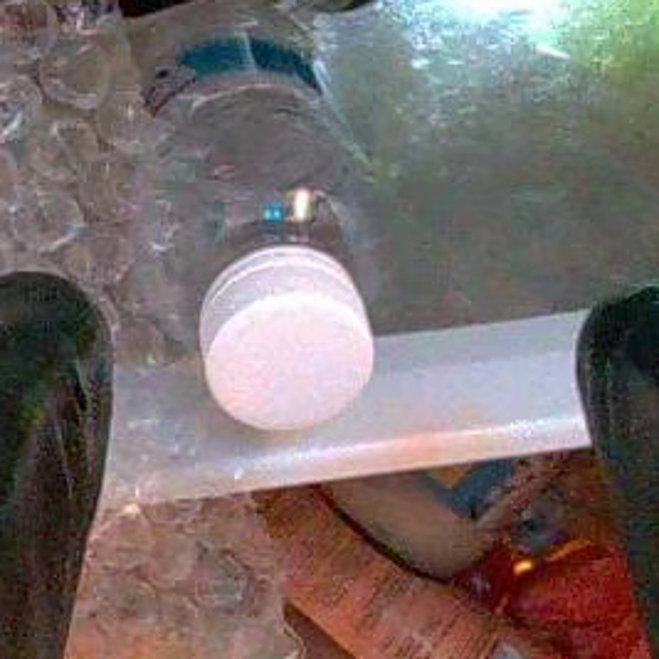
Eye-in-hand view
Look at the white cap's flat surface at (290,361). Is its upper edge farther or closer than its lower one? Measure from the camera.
Closer

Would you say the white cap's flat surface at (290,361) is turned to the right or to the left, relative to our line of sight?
To the right

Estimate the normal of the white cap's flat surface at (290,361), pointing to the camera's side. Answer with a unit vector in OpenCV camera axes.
x=0.31, y=0.15, z=-0.94

